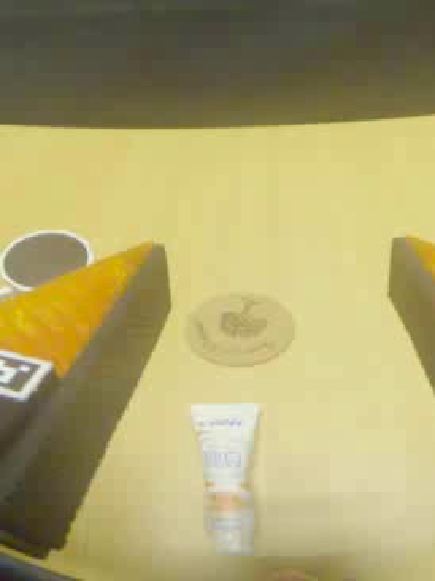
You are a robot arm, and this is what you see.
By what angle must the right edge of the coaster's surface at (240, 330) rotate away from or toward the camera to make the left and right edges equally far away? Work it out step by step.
Normal (right, down, forward): (-0.09, -0.65, -0.76)
Result: turn it 5 deg away from the camera

